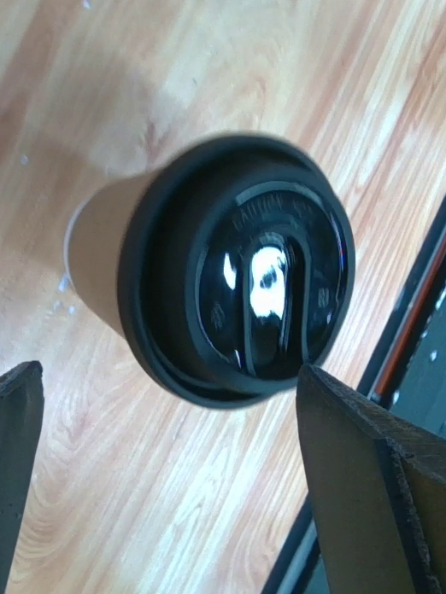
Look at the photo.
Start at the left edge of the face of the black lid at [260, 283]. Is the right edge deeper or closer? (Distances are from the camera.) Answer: Deeper.
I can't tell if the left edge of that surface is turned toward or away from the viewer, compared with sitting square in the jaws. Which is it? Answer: Toward.
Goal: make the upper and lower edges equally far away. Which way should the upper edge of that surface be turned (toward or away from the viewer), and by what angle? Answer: Turn it away from the viewer by 11 degrees.
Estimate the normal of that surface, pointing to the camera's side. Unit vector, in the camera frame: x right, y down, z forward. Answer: [0.60, 0.16, -0.78]
